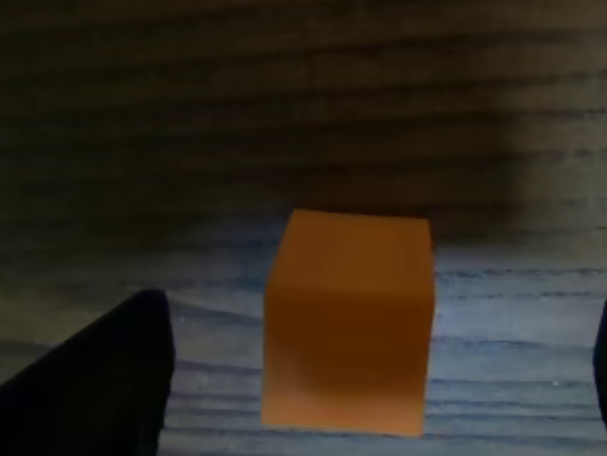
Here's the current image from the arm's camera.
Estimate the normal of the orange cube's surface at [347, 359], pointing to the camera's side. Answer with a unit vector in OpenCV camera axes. [-0.11, 0.29, -0.95]
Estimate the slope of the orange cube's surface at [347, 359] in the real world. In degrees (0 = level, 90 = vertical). 9 degrees
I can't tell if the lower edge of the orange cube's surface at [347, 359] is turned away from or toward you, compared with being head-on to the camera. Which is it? away
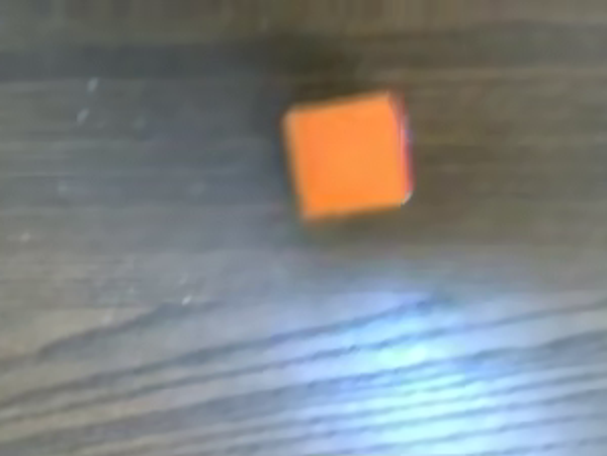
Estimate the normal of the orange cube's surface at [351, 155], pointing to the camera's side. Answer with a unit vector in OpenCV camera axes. [-0.15, 0.18, -0.97]
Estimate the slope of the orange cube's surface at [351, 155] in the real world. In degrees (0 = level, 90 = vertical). 5 degrees
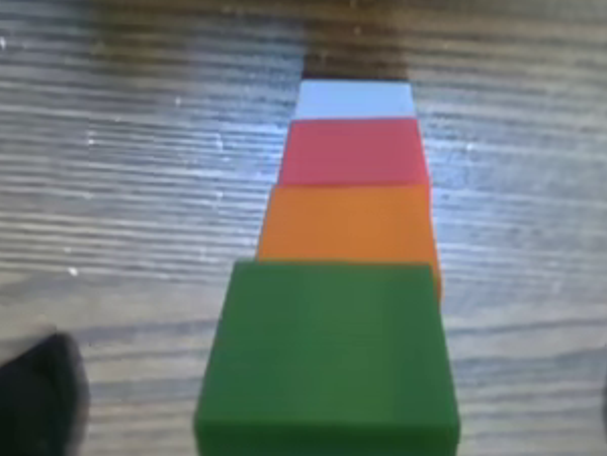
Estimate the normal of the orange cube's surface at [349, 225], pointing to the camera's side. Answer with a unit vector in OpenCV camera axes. [-0.02, -0.82, -0.57]
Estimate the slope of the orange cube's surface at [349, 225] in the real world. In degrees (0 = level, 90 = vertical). 88 degrees
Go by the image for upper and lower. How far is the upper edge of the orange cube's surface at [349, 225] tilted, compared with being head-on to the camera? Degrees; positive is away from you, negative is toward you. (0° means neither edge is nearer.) 55
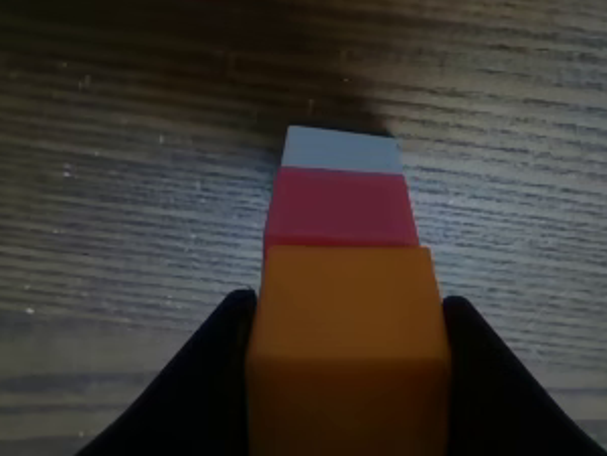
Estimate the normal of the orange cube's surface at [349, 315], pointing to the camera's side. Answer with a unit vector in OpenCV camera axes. [0.00, -0.82, -0.57]
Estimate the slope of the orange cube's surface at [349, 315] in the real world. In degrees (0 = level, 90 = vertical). 84 degrees
